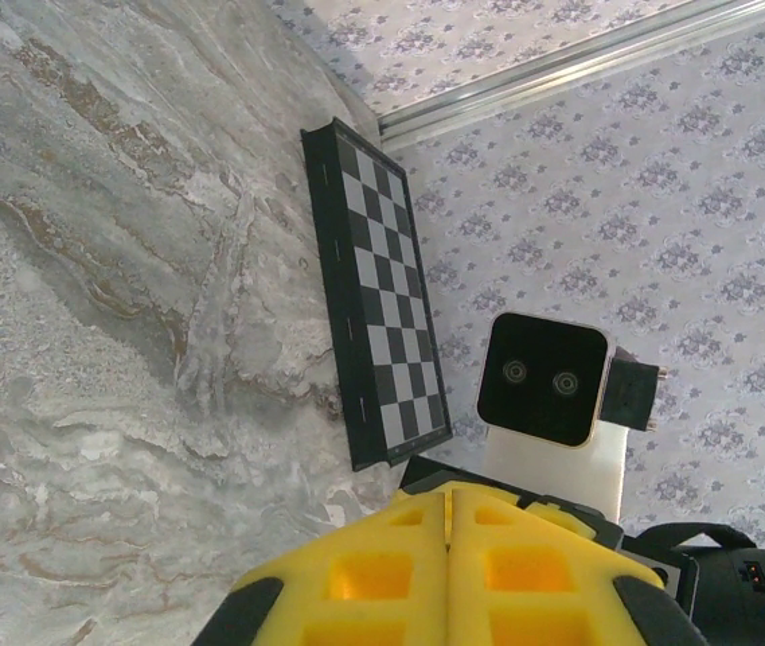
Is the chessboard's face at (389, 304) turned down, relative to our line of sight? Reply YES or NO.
NO
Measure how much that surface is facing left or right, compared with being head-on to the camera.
right by 65°
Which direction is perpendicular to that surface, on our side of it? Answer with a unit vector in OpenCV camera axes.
[0.88, -0.21, -0.43]
